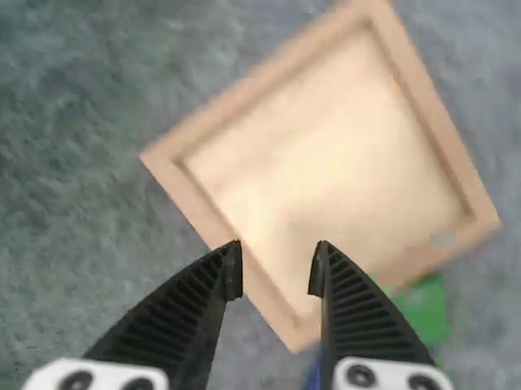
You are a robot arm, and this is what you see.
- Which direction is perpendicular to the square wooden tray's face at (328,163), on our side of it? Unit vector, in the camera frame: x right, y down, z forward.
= x=0.06, y=0.20, z=-0.98
